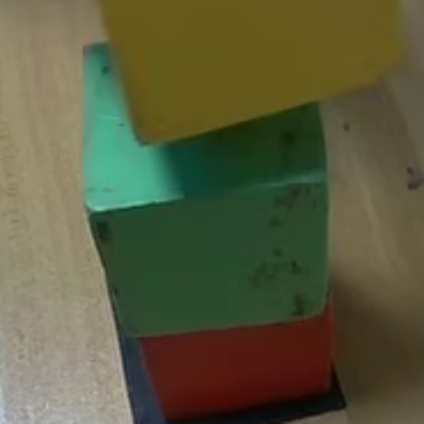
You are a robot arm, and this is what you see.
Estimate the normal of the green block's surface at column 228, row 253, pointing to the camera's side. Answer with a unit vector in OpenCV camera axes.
x=0.09, y=0.75, z=-0.65
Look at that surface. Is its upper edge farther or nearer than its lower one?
nearer
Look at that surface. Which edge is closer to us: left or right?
left
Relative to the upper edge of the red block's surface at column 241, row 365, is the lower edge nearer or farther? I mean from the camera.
farther
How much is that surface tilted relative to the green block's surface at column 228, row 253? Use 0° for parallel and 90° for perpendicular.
5°
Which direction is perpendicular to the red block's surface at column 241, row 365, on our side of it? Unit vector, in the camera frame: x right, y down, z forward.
x=0.17, y=0.74, z=-0.65
